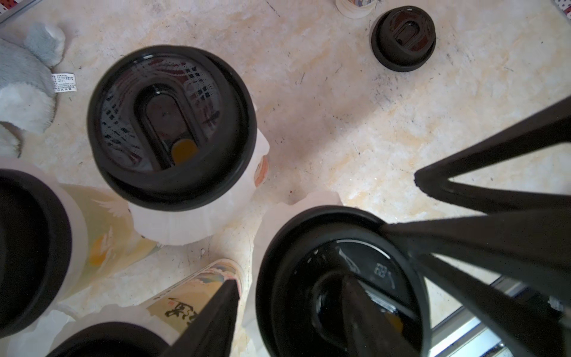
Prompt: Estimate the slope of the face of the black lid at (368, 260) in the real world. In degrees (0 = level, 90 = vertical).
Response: 2 deg.

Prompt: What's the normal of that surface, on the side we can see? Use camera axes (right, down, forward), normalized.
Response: (-0.03, -0.12, -0.99)

